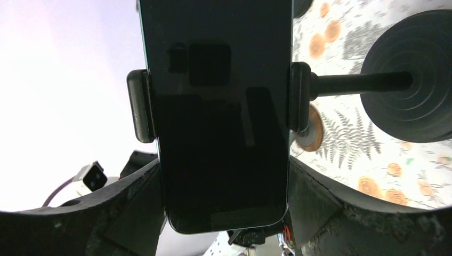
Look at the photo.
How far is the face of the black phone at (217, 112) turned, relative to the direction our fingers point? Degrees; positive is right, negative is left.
8
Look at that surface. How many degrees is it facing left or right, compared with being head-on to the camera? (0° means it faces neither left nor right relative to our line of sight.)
4° right.
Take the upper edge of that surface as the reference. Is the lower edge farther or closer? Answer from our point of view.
Farther.
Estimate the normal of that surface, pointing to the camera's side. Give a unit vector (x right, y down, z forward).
(0.10, 0.28, -0.95)
